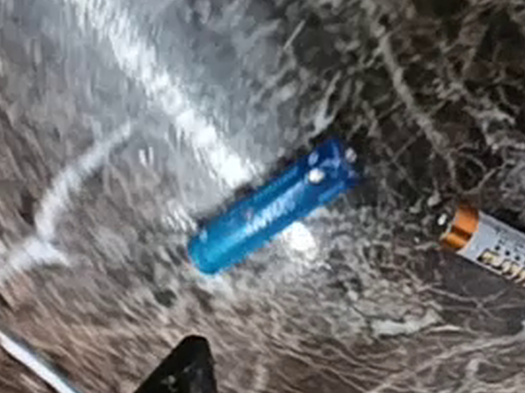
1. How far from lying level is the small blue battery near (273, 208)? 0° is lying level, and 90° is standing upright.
1 degree
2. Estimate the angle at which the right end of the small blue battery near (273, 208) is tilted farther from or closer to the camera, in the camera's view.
closer by 28 degrees
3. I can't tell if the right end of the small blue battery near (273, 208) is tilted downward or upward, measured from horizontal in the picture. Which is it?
up
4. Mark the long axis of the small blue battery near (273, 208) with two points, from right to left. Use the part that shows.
(353, 154) and (193, 262)
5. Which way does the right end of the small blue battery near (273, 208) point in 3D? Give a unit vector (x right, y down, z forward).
[0.73, -0.51, -0.46]
